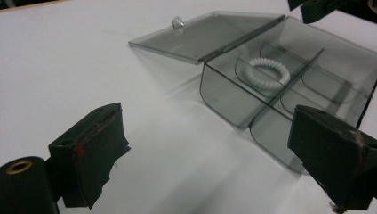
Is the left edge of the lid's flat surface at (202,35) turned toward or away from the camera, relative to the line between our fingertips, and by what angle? 6 degrees toward
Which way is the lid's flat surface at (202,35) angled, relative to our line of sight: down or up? Up
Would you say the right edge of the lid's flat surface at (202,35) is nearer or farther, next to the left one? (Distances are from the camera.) Farther
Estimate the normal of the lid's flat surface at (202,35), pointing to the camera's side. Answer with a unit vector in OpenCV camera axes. (0.10, -0.66, -0.74)
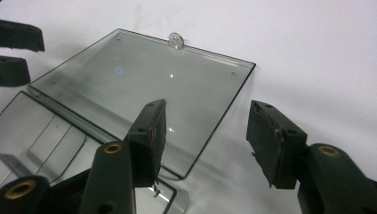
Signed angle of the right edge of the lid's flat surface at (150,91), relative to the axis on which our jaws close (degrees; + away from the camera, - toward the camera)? -14
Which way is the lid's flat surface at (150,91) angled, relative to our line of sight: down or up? Up
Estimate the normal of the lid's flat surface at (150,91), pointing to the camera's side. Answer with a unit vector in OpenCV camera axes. (-0.24, -0.43, -0.87)
